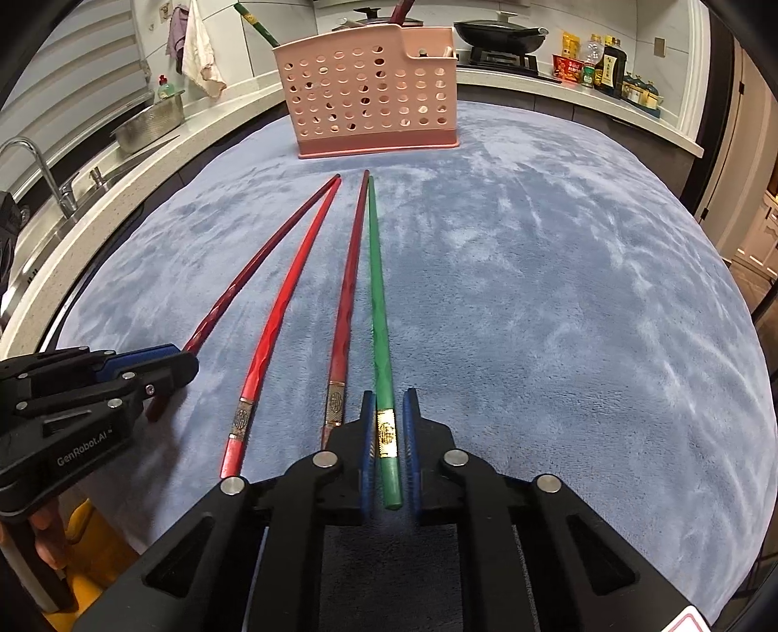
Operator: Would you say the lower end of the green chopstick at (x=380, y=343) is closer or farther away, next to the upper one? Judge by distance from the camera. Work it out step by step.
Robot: Ends: lower (x=393, y=509); upper (x=370, y=176)
Axis, upper to lower (right, down, forward): x=0.07, y=0.77, z=-0.64
Result: Closer.
